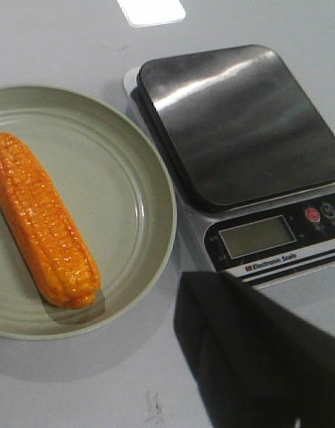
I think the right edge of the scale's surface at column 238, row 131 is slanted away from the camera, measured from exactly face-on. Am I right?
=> Yes
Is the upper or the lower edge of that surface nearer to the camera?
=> Lower
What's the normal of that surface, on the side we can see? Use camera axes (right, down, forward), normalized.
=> [0.34, -0.42, -0.84]
